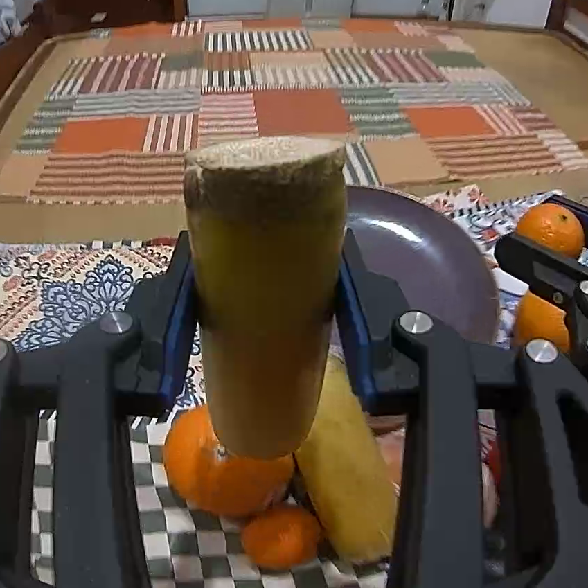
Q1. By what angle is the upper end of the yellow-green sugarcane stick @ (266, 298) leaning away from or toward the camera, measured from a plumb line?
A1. Away from the camera by 17 deg.

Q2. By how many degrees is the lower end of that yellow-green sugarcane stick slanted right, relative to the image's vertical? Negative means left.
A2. -1

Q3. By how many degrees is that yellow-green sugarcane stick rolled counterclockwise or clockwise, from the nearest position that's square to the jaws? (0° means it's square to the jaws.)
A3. 0 deg.

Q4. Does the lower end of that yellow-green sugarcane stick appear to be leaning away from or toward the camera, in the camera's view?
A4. Away from the camera.

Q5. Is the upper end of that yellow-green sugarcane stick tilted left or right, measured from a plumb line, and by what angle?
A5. Left by 1 deg.

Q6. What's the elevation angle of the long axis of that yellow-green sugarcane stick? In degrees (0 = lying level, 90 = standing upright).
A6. 73 deg.

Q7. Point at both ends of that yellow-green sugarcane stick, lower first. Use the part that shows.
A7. (264, 458) and (268, 136)

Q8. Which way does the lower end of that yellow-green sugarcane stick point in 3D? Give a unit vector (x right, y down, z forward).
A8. [-0.04, 0.78, 0.63]

